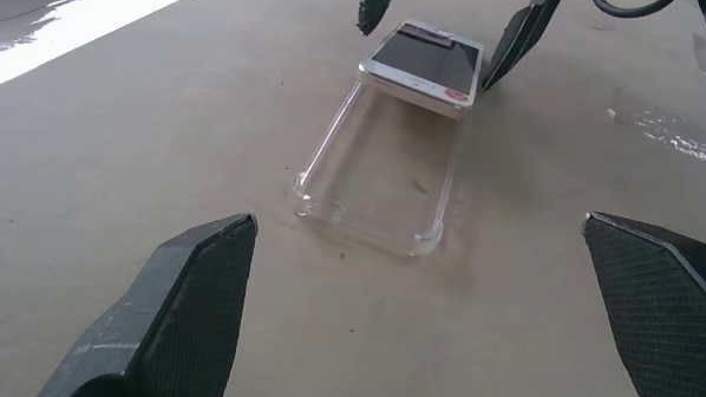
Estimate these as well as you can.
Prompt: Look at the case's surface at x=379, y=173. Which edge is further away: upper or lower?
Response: The upper edge

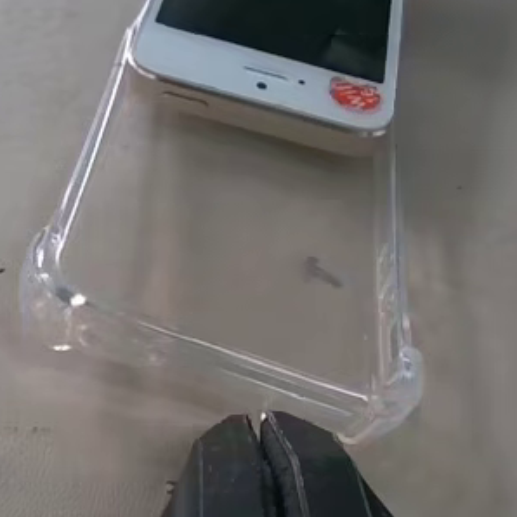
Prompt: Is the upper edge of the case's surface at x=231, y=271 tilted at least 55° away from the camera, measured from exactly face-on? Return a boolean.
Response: False

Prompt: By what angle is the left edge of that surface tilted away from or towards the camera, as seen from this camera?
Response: 15° towards the camera

